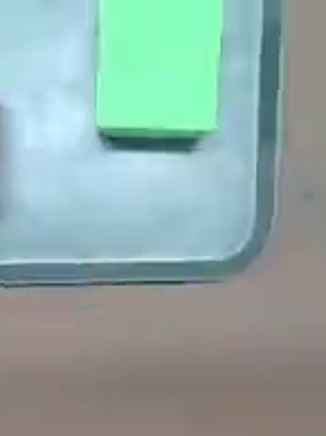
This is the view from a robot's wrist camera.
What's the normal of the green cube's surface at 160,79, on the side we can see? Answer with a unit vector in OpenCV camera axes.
x=0.05, y=-0.01, z=-1.00
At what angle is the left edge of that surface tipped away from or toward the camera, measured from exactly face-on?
toward by 3°
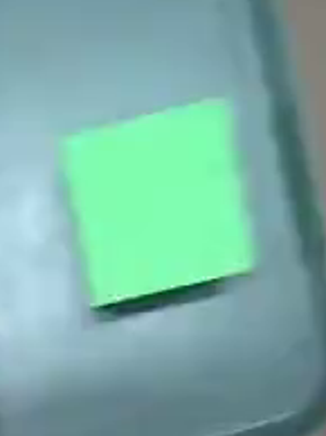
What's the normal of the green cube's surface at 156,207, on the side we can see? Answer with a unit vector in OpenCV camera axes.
x=0.09, y=-0.11, z=-0.99
